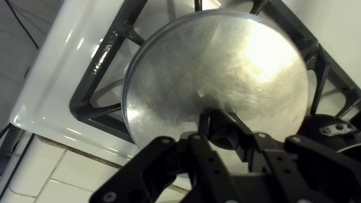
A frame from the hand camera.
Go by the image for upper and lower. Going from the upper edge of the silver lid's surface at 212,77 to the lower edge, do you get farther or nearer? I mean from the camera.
farther

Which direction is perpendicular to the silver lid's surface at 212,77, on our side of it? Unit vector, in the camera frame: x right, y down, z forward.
[0.04, 0.39, -0.92]

